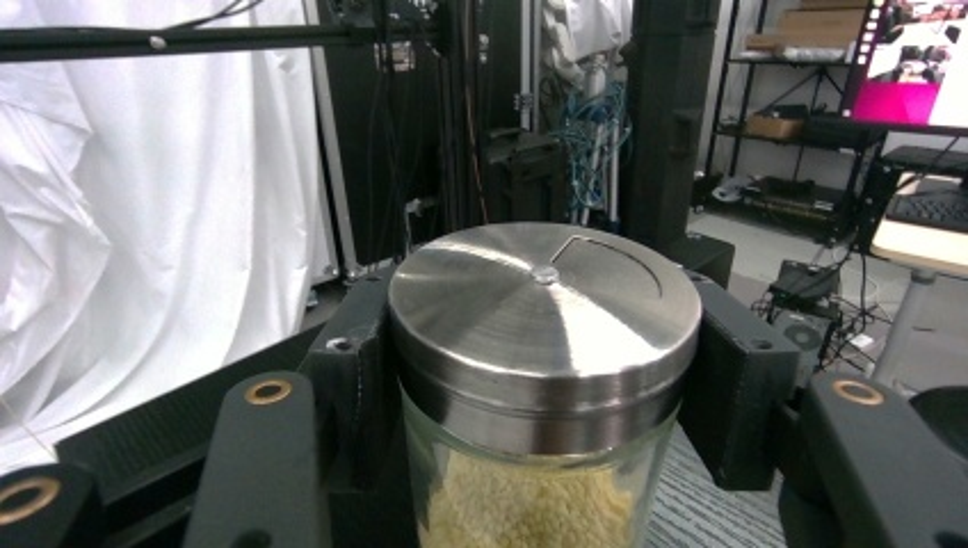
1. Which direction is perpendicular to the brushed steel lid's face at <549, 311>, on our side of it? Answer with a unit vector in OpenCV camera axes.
[0.01, -0.86, -0.51]
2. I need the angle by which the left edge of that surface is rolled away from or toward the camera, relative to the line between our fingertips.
0°
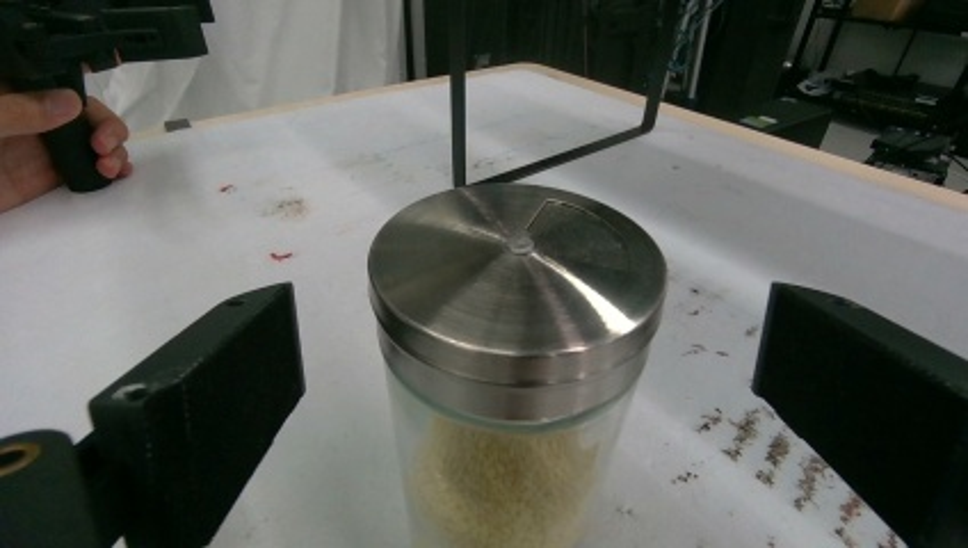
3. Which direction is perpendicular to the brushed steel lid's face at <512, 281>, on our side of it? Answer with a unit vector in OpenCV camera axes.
[-0.01, -0.79, -0.62]
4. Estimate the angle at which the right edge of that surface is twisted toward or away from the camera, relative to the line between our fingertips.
Toward by 1°
